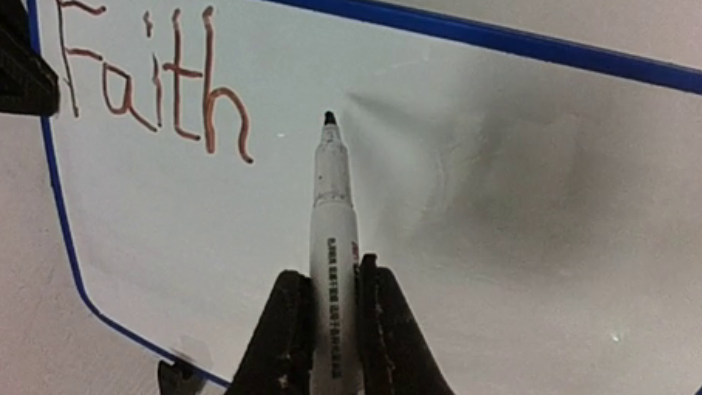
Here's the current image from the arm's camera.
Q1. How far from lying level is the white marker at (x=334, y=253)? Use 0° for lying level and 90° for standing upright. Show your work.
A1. Ends: upper (x=330, y=112); lower (x=338, y=394)
Axis, lower to upper (right, down, forward): x=-0.05, y=-0.63, z=0.77
Up: x=-0.10, y=-0.37, z=-0.92
Result: 28°

